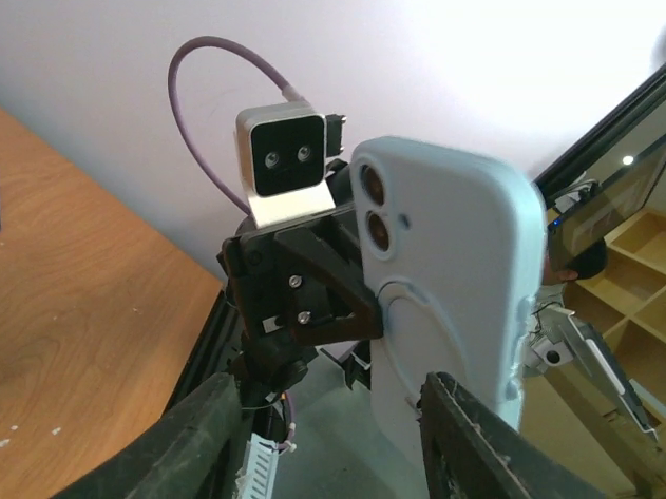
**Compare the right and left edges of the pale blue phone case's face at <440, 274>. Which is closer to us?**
Right

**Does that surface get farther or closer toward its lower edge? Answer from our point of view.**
Farther

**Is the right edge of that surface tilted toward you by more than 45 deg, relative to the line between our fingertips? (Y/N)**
Y

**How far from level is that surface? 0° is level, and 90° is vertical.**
45 deg

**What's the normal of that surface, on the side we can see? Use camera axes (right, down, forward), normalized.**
[-0.86, 0.29, -0.41]

